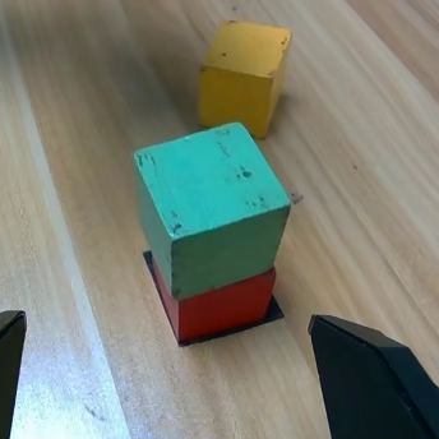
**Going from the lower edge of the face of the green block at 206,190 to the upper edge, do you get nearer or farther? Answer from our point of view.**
Farther.

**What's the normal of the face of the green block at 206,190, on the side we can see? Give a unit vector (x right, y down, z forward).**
(0.05, -0.60, -0.80)

